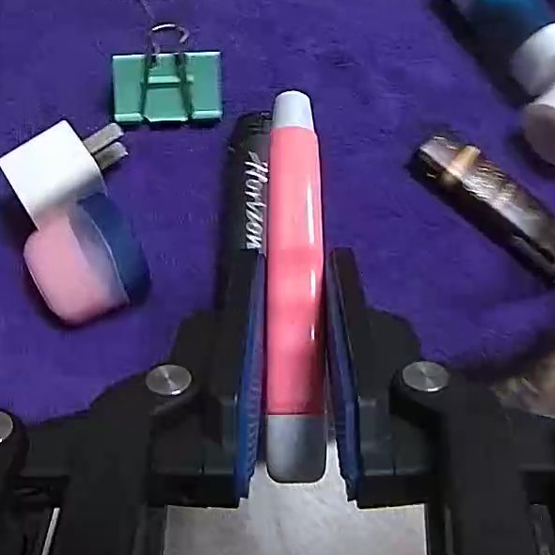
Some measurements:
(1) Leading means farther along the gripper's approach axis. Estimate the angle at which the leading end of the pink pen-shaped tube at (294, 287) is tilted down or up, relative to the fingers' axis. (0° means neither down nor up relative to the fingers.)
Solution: Up by 45 degrees.
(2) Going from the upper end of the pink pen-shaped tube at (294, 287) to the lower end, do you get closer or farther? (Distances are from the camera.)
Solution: Closer.
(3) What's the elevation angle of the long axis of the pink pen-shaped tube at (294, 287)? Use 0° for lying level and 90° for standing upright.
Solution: 6 degrees.
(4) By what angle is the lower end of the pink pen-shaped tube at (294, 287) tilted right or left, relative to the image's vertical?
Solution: 0 degrees.
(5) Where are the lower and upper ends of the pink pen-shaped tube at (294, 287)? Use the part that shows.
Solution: (294, 482) and (293, 91)
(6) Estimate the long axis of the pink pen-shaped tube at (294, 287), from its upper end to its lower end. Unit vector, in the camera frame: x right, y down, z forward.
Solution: x=-0.01, y=0.97, z=-0.24
